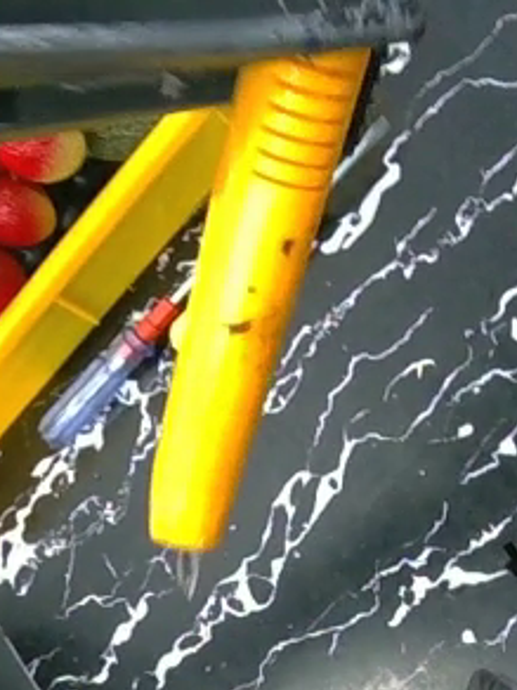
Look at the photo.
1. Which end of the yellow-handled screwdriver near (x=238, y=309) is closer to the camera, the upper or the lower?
Upper.
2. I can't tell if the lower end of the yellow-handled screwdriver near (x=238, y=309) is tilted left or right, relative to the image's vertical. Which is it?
Left.
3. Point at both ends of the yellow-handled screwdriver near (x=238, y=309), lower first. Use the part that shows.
(x=179, y=551) and (x=306, y=32)
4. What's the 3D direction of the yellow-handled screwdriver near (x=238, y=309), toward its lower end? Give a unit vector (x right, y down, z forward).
(-0.24, 0.88, 0.41)
